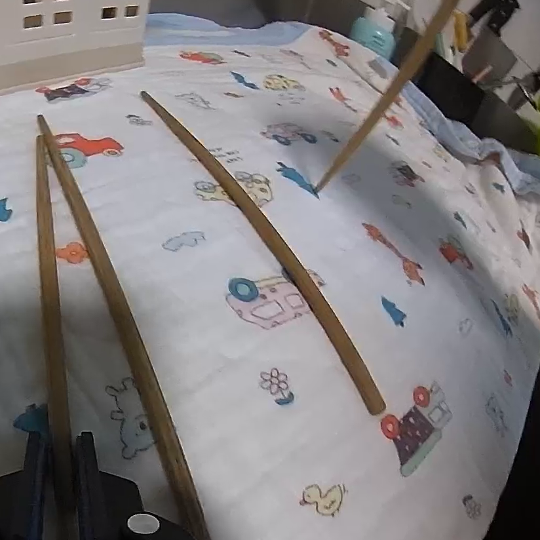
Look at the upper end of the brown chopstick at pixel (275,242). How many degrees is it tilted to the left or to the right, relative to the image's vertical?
37 degrees left
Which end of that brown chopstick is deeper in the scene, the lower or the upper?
upper
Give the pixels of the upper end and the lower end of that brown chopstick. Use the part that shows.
(140,93) and (379,414)
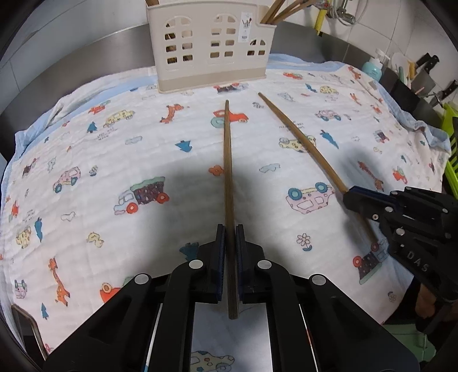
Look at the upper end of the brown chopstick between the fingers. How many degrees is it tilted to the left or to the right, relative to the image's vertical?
2 degrees left
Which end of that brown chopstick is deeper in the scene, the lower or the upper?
upper
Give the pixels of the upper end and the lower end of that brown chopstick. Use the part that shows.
(226,100) and (233,319)
